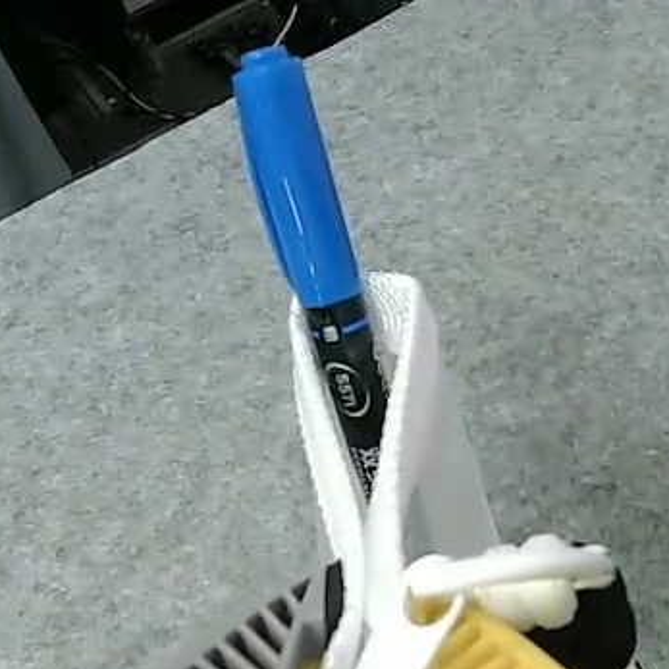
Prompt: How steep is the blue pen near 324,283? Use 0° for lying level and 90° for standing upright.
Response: 53°

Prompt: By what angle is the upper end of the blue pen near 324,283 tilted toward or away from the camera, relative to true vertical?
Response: 37° away

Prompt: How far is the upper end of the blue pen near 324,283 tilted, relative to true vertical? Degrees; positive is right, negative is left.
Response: -1

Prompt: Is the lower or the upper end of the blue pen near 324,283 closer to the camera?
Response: upper

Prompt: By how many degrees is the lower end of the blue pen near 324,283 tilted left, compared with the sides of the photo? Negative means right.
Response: -17

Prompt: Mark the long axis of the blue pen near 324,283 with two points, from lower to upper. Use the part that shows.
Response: 387,491 and 254,51

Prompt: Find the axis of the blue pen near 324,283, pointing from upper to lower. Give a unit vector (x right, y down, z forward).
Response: x=0.28, y=0.93, z=0.25

